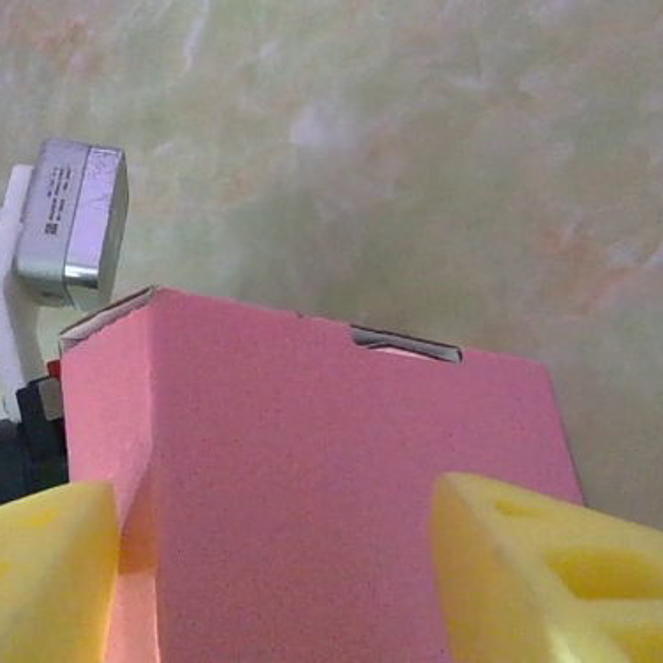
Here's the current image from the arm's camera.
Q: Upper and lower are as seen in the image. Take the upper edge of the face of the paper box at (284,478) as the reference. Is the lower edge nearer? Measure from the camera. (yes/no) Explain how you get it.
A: Normal (right, down, forward): [0.68, -0.37, -0.63]
Result: yes
